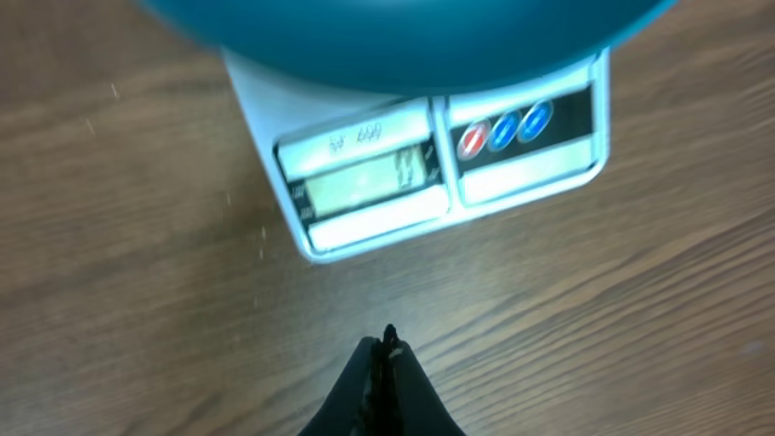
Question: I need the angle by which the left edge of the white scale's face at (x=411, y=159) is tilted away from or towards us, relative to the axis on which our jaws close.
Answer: Towards by 8 deg.

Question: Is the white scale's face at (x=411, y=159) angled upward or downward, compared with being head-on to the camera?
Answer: Down.

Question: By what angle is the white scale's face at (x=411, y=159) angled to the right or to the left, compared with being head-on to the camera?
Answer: Right by 12 deg.

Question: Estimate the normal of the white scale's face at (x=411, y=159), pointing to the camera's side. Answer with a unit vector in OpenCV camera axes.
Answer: (0.14, 0.40, -0.90)

